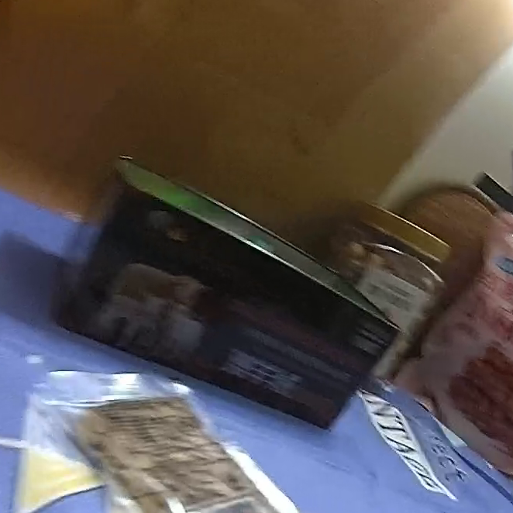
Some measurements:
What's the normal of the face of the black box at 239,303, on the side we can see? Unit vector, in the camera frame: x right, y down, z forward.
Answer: [0.29, 0.31, -0.91]
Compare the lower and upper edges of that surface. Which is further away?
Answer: The lower edge.
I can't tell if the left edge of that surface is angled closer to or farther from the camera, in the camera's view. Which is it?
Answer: Closer to the camera.
